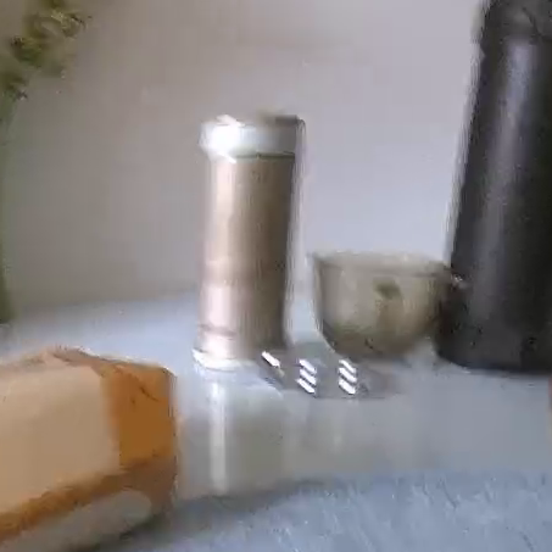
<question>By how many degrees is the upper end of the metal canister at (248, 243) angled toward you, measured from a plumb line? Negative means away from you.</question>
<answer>-1</answer>
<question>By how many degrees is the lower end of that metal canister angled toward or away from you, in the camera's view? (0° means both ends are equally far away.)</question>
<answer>Away by 5 degrees.</answer>
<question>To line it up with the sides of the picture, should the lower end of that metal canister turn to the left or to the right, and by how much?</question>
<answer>Turn it right by 4 degrees.</answer>
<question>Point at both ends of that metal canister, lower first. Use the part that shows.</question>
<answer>(241, 375) and (260, 115)</answer>
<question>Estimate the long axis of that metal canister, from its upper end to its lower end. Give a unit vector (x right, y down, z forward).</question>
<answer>x=-0.04, y=0.99, z=0.13</answer>
